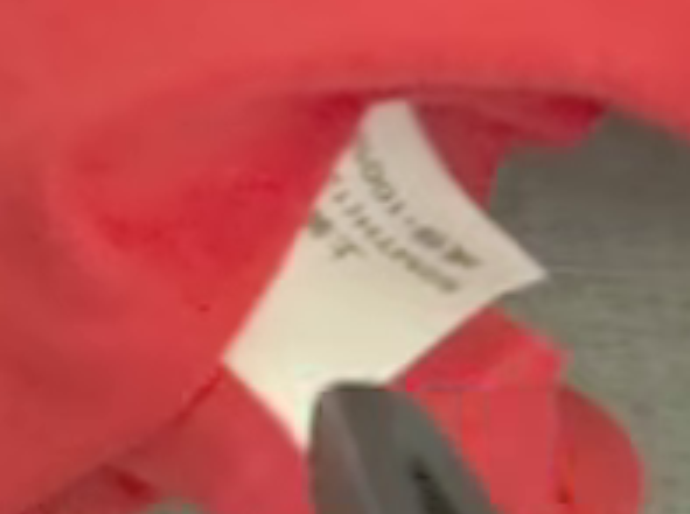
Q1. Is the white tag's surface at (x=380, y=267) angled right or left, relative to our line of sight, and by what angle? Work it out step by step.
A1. Normal (right, down, forward): (0.64, -0.11, -0.76)
Result: 41 degrees right

